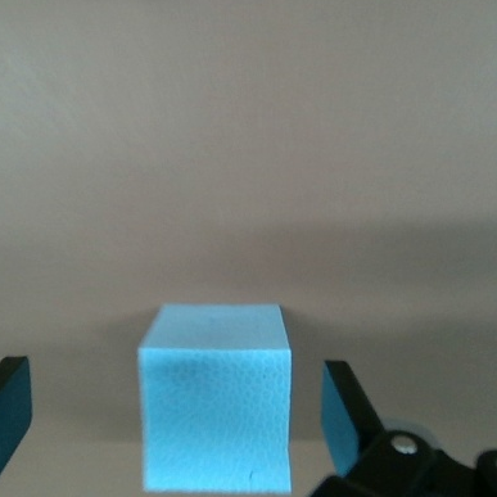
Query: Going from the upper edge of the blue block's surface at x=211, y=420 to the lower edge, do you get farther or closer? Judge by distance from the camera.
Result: farther
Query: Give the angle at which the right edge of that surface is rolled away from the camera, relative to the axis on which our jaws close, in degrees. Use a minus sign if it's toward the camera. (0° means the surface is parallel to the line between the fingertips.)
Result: -5
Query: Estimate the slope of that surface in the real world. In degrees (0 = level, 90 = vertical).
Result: 1 degree
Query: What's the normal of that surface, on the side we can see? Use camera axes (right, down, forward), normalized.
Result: (-0.01, 0.17, -0.99)
